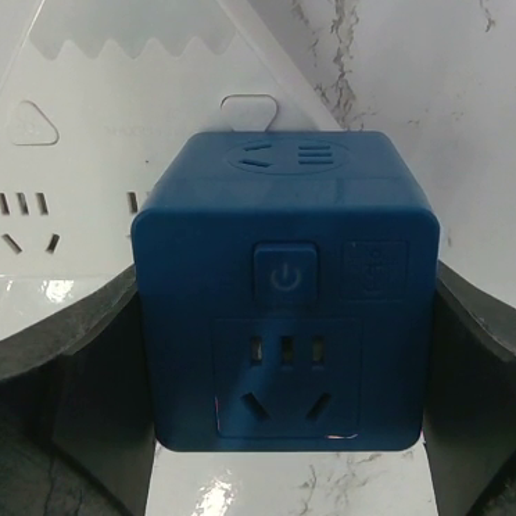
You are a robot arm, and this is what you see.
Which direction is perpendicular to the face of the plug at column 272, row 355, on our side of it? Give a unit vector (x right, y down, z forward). [-0.07, 0.41, -0.91]
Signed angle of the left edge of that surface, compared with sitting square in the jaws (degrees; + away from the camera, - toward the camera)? 0
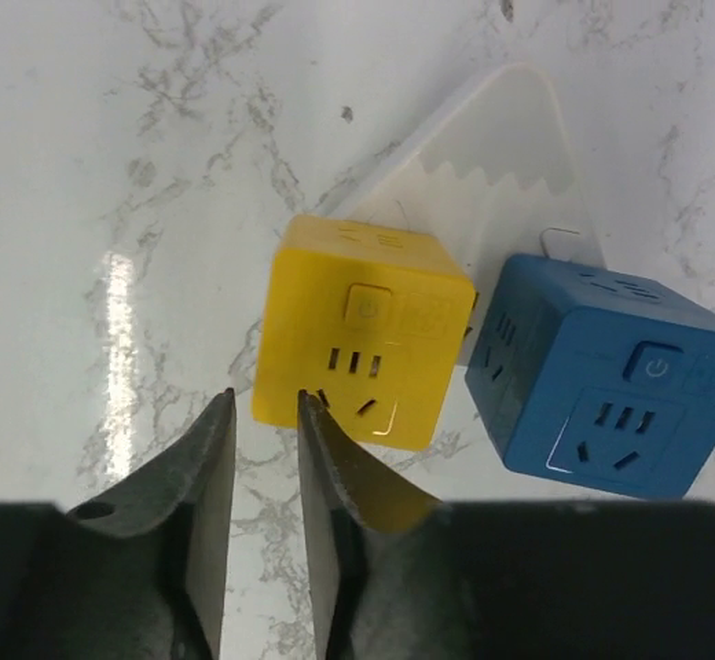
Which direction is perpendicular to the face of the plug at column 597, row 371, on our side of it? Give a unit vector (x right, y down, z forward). [0.02, 0.37, -0.93]
